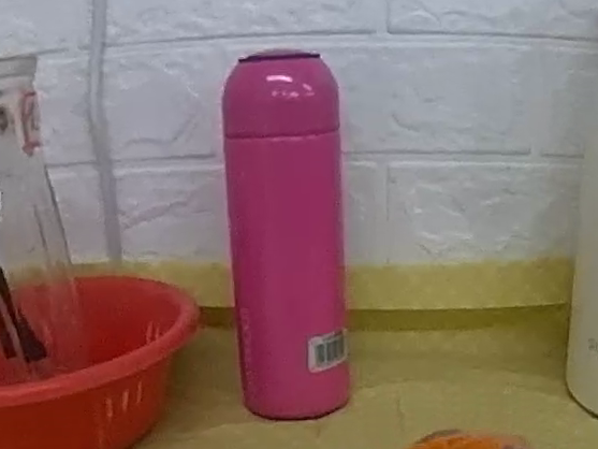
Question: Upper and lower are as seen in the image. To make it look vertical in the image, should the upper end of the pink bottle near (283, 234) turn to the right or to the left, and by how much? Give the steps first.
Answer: Ends: upper (277, 51); lower (294, 418)
Result: Turn it 3 degrees to the right.

